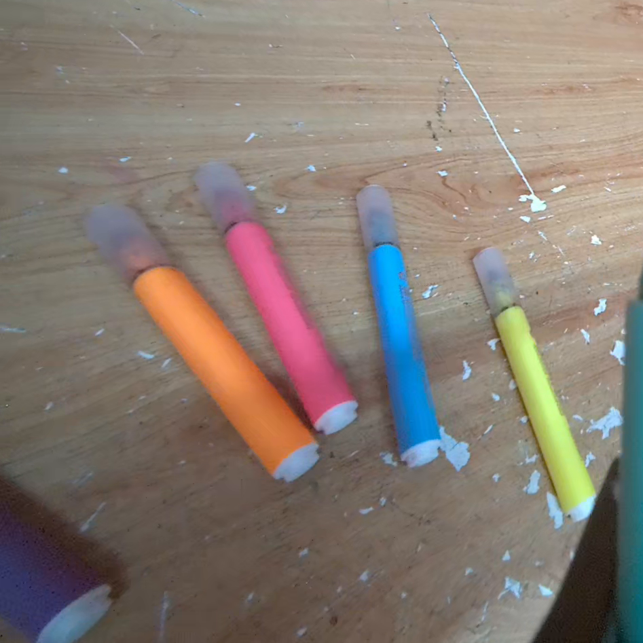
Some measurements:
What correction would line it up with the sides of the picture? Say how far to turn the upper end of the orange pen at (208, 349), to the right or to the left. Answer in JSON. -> {"turn": "right", "degrees": 37}
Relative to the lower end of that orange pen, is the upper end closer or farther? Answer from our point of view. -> farther
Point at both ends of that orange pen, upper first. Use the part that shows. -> (100, 205) and (302, 474)
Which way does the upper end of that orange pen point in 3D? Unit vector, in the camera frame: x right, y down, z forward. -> [-0.53, -0.73, 0.43]
